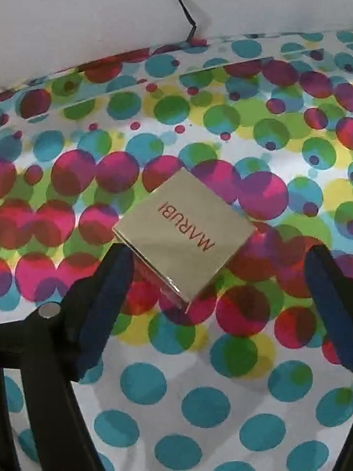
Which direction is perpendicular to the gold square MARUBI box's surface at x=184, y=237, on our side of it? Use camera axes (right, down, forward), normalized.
(-0.03, -0.33, -0.94)
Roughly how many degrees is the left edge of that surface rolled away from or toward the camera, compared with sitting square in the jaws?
4° toward
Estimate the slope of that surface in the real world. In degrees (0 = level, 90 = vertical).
6°
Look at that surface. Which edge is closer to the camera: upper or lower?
lower
